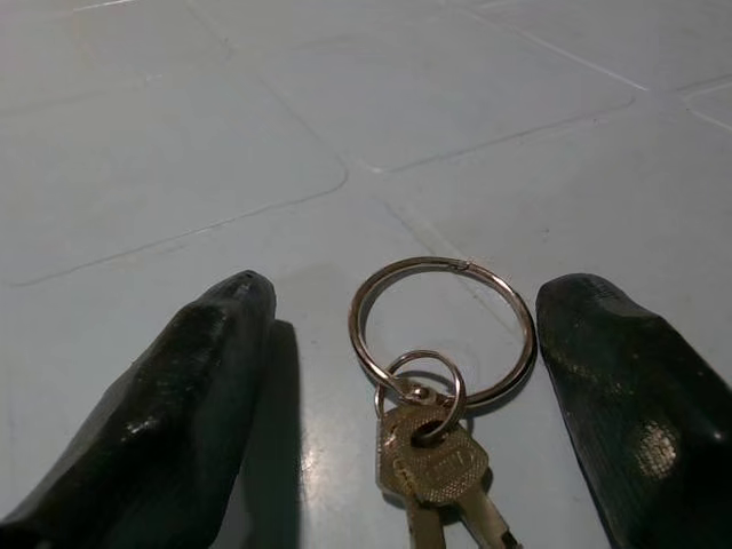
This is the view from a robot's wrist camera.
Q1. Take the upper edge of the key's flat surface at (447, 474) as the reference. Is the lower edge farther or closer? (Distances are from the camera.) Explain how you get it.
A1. Normal (right, down, forward): x=-0.08, y=-0.59, z=-0.80
Result: closer

